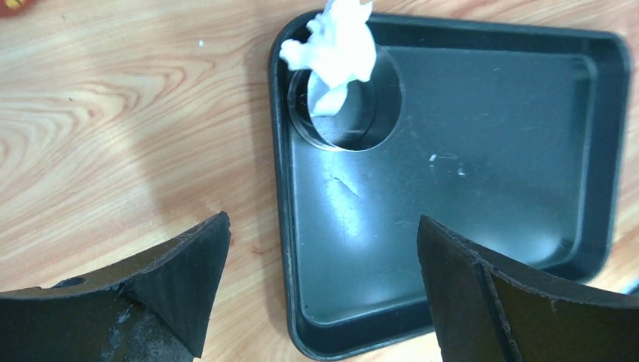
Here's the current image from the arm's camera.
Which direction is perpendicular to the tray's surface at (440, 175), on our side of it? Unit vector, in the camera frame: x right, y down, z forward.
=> [0.32, 0.14, -0.94]
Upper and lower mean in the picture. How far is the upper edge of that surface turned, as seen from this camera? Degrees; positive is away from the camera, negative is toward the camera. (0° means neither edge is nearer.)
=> -9
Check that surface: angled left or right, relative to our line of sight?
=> Right.
